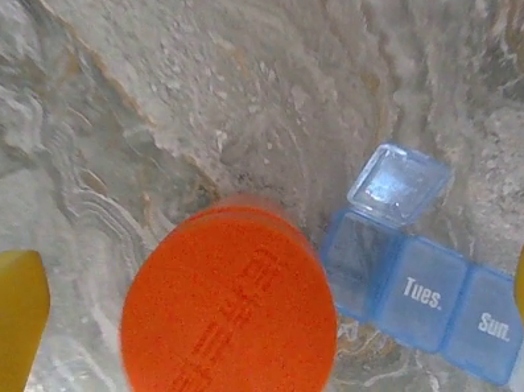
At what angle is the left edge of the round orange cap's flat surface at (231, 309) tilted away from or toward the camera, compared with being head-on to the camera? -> Away by 3°
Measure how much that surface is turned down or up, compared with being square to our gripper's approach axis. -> Up by 37°
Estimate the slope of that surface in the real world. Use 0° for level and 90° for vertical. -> 2°
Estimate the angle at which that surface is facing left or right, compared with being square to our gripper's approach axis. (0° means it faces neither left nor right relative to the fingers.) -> Right by 3°
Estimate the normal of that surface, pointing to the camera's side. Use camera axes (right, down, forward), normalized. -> (0.00, 0.01, -1.00)
